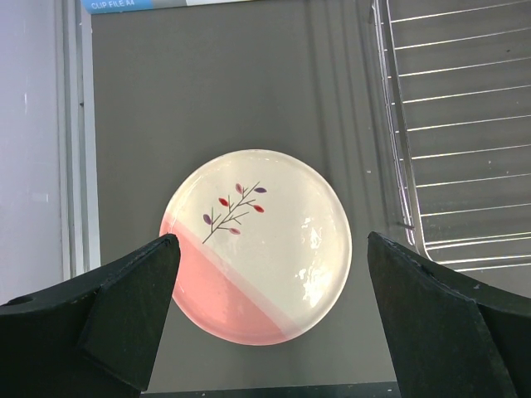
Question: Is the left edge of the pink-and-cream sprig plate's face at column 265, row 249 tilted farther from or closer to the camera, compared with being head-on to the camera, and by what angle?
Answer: Farther by 6 degrees

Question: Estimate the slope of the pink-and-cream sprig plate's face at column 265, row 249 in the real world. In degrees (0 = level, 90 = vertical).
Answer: 0 degrees

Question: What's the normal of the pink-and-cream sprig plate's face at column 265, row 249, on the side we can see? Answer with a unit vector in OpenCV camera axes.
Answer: x=-0.10, y=-0.08, z=-0.99

